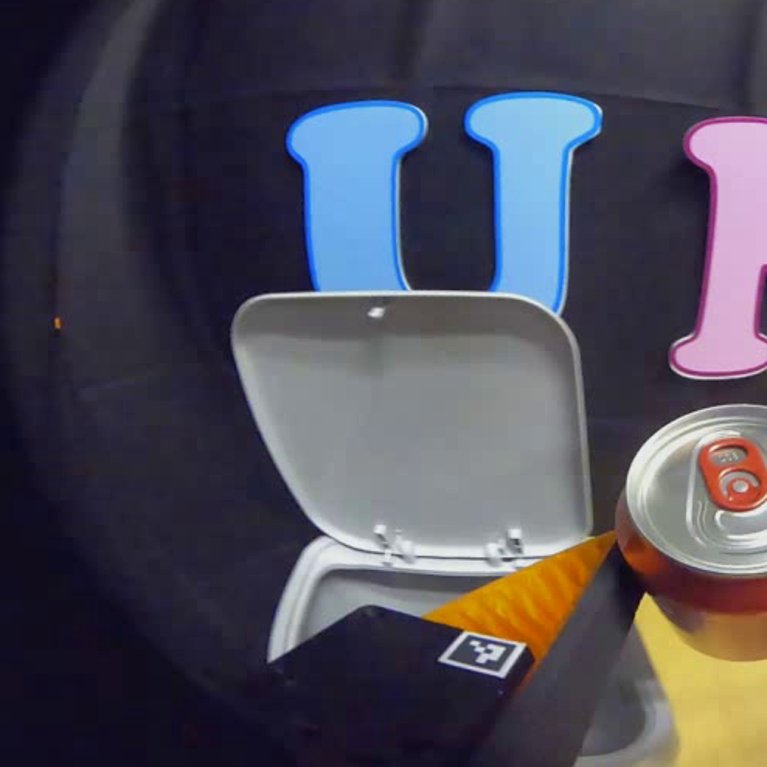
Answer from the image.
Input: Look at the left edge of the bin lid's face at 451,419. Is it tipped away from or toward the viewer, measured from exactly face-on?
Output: Away from the viewer.
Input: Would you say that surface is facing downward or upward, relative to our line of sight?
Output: Downward.
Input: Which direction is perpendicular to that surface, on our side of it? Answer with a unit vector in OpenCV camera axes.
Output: (-0.31, 0.48, -0.82)
